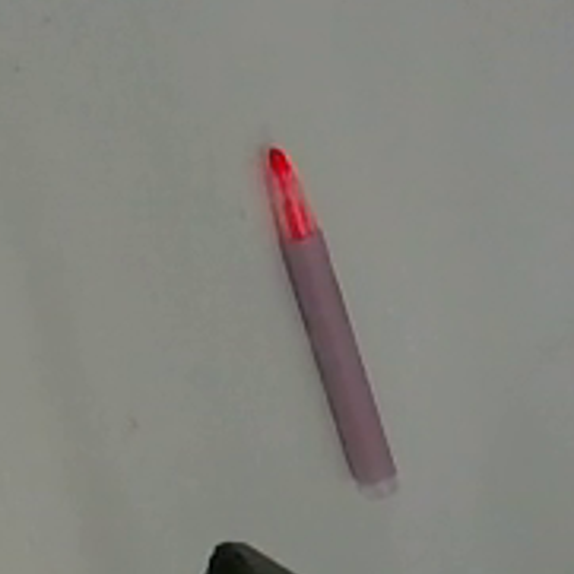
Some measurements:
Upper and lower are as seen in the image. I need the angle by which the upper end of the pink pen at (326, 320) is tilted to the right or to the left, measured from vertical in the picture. left by 18 degrees
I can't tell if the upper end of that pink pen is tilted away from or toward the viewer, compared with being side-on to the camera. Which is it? toward
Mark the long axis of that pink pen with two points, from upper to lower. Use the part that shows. (270, 147) and (382, 494)
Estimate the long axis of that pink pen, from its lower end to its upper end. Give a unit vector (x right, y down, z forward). x=-0.31, y=-0.93, z=-0.20
